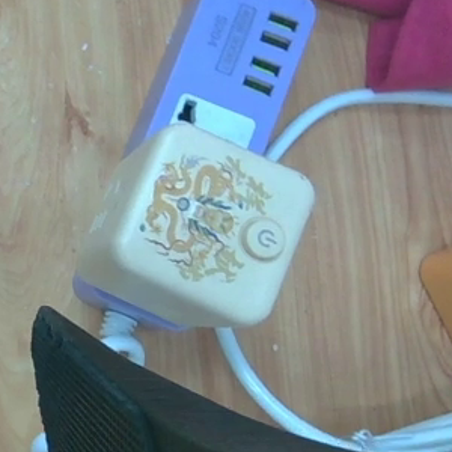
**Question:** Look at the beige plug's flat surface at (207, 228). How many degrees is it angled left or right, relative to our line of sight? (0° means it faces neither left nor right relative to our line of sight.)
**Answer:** 23 deg right

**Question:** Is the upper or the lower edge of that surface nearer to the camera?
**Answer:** the lower edge

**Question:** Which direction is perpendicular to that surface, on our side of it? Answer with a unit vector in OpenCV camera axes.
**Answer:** (0.41, -0.15, -0.90)

